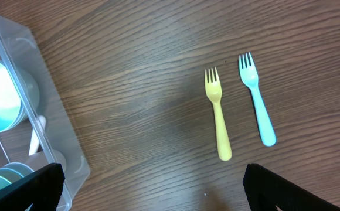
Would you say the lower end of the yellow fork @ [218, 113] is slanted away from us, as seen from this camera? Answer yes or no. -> yes
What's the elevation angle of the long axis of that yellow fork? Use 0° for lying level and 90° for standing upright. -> 1°
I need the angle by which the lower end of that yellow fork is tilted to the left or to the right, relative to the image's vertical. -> right by 10°
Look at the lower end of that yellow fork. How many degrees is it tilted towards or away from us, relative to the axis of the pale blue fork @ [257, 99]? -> towards by 2°
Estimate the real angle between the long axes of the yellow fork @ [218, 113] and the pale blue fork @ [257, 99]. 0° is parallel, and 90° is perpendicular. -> 8°
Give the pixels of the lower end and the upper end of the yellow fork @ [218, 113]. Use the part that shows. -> [226, 160] and [209, 68]
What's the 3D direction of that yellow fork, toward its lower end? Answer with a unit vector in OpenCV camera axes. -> (0.20, 0.97, 0.13)
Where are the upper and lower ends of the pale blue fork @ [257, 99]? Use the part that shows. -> [242, 54] and [272, 145]
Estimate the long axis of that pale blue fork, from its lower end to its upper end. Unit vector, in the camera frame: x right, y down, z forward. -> (-0.34, -0.93, -0.13)
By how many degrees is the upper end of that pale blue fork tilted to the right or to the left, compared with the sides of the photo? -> left by 18°
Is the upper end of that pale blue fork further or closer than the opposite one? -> closer
